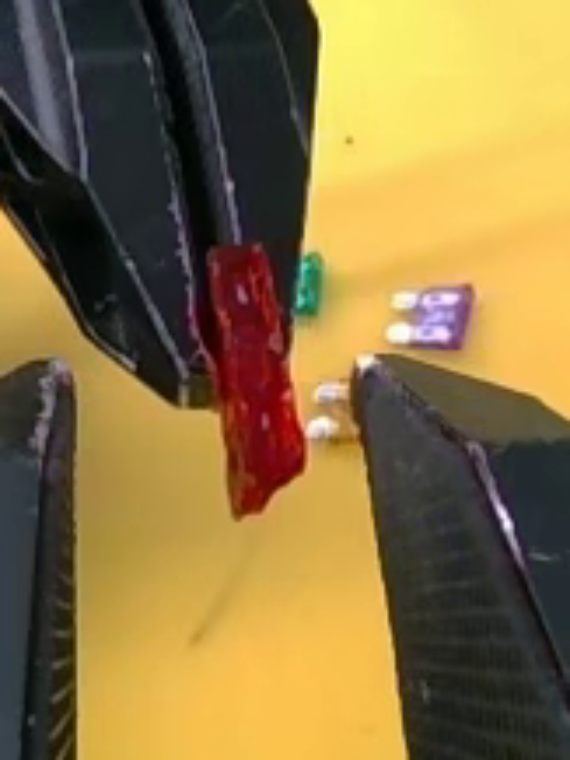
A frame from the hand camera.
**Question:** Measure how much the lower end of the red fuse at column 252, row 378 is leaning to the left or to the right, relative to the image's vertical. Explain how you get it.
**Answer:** Ends: lower column 270, row 513; upper column 234, row 245
Result: 8 deg to the right

